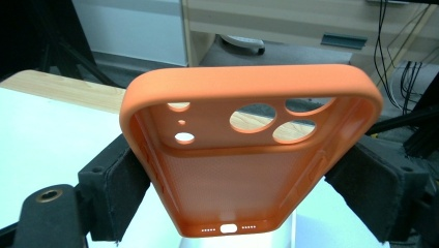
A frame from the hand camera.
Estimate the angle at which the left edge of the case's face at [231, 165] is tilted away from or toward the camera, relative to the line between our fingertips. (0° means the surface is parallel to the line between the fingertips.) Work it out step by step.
Normal (right, down, forward): (0.04, 0.74, -0.67)
Line between the fingertips: (1.00, 0.01, 0.01)
Result: Toward by 2 deg
